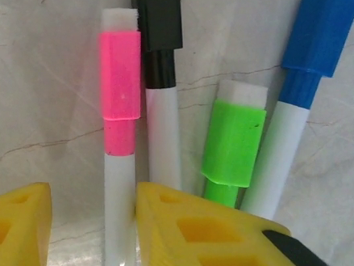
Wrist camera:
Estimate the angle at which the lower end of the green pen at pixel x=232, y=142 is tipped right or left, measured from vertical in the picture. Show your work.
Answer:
Ends: lower x=218, y=203; upper x=244, y=82
Result: Left by 12 degrees.
